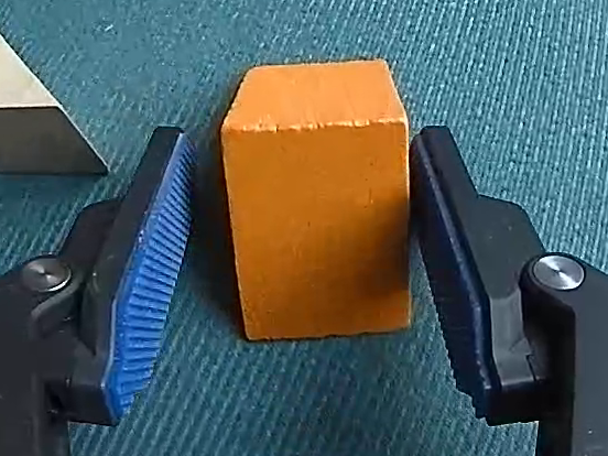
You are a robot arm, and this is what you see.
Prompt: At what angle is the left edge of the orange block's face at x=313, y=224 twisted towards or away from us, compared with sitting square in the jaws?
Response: 1 degree towards.

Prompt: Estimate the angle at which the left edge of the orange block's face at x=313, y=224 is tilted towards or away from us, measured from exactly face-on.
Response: 1 degree towards.

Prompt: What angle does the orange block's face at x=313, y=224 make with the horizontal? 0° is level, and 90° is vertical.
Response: 43 degrees.

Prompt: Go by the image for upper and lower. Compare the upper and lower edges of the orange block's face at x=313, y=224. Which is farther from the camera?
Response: Lower.

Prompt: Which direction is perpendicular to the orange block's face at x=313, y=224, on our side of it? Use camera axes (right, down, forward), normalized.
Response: (0.01, 0.41, -0.91)

